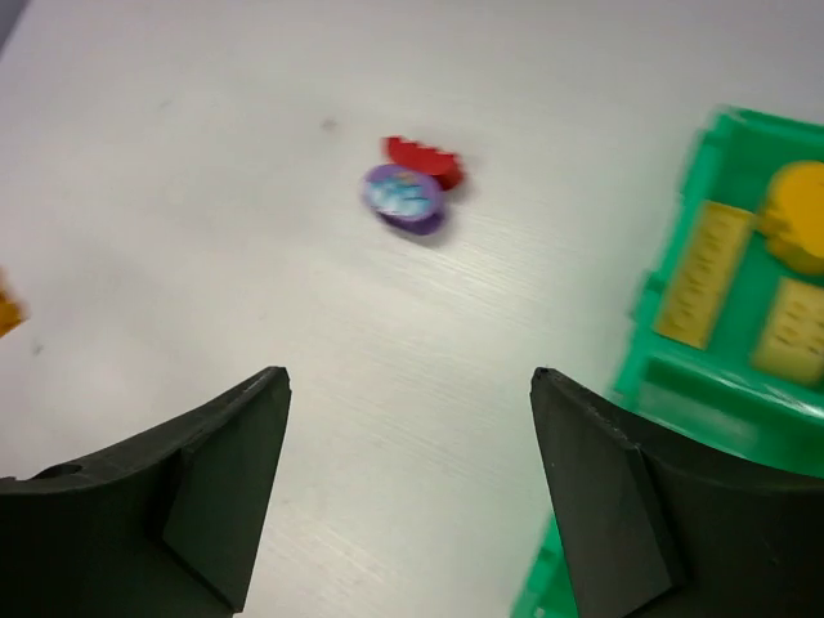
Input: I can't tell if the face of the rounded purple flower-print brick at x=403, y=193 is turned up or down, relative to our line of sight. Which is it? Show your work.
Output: Normal (right, down, forward): (-0.28, -0.21, -0.94)
Result: Up
